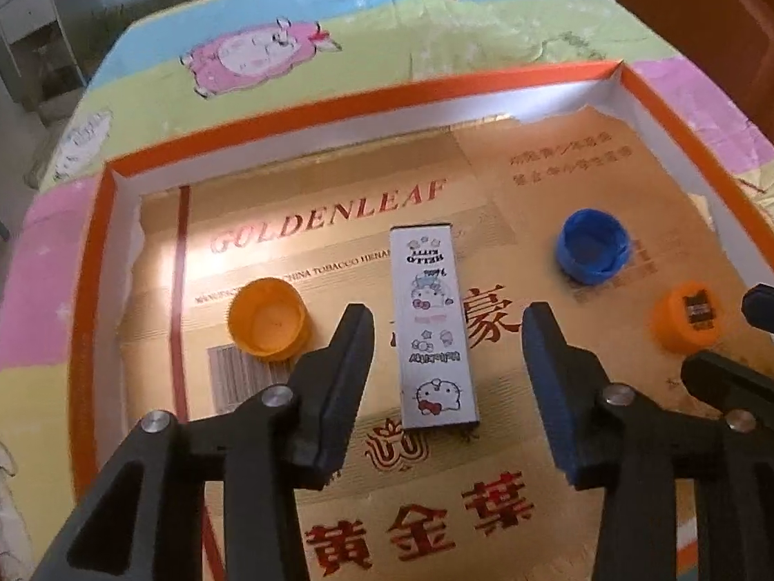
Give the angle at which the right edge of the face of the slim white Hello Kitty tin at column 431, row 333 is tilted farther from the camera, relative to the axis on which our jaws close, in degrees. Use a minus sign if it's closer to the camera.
2
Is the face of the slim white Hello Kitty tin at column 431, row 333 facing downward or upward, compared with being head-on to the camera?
Upward
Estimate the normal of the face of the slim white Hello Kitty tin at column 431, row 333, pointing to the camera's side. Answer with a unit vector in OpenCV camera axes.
x=-0.07, y=-0.43, z=-0.90
